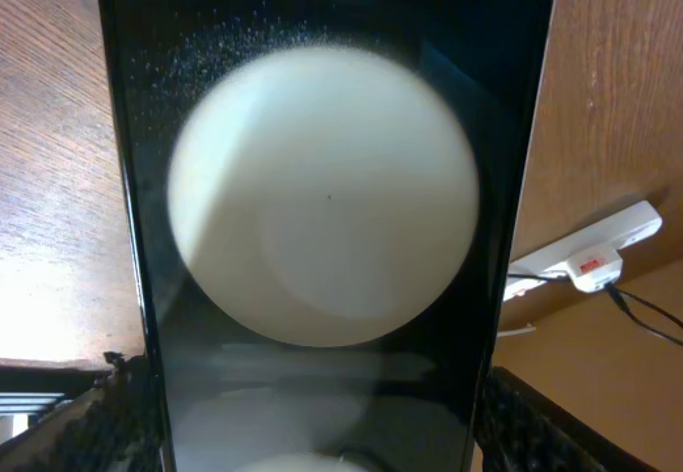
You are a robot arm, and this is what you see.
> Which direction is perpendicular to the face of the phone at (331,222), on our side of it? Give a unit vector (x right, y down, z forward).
x=0.04, y=0.33, z=-0.94
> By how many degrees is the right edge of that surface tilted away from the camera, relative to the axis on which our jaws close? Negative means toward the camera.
1
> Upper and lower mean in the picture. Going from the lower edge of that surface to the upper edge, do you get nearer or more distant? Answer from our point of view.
Nearer
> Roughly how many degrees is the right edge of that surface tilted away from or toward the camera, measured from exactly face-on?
Away by 1°
